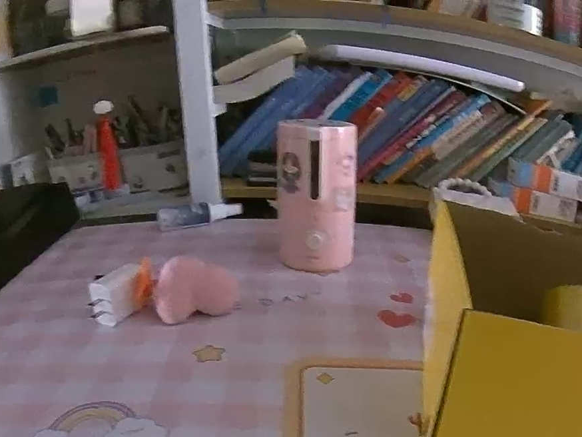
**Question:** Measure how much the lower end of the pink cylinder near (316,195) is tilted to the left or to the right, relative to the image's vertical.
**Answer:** Left by 1°

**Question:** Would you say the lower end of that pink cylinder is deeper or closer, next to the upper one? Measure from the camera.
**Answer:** Deeper

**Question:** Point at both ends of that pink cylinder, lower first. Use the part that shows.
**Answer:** (314,272) and (316,120)

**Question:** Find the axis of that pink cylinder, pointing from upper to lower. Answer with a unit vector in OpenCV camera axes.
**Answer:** [0.00, 0.95, 0.30]

